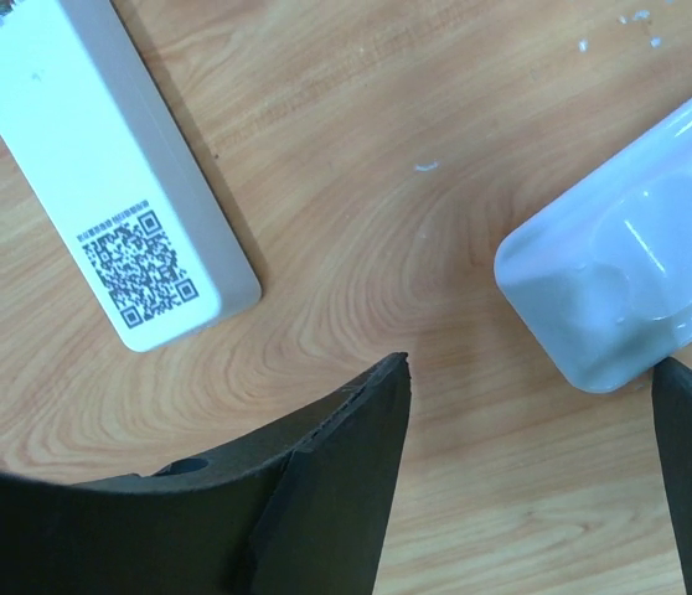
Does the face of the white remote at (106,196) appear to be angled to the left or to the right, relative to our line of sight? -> To the left
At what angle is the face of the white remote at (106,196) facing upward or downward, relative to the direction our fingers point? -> 40° upward
